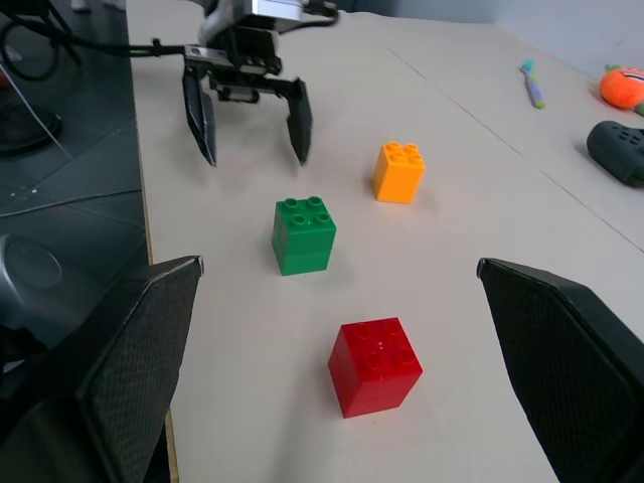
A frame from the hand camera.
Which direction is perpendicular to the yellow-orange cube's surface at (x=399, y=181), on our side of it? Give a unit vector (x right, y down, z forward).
[0.09, 0.67, -0.73]
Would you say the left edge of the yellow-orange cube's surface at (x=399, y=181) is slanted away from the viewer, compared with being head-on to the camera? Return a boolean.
false
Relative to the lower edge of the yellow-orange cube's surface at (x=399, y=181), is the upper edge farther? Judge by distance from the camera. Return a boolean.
false
